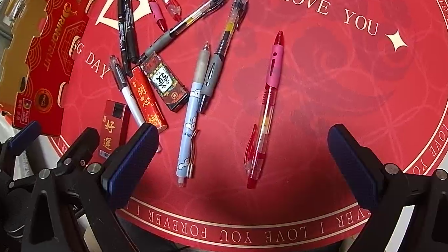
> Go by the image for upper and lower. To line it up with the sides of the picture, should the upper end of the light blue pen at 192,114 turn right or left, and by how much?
Turn it 10 degrees left.
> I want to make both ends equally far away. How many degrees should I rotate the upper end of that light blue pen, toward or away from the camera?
Turn it 4 degrees toward the camera.
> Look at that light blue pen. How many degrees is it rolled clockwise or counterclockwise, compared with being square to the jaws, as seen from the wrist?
9 degrees clockwise.
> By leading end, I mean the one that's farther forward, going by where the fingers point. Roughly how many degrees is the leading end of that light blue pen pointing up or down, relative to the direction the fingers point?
56 degrees up.
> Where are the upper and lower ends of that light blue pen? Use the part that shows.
206,41 and 181,186
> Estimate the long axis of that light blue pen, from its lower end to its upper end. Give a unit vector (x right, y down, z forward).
[0.15, -0.99, 0.02]
